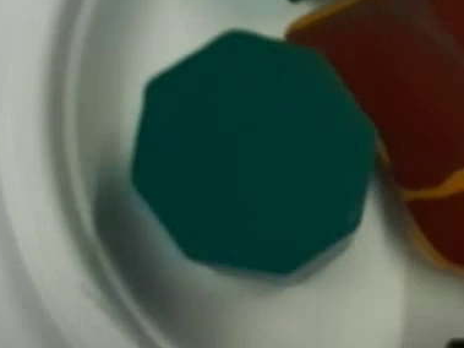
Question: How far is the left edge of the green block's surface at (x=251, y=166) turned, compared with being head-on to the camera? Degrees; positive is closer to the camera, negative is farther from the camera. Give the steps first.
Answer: Normal (right, down, forward): x=-0.17, y=-0.10, z=-0.98
Result: -8

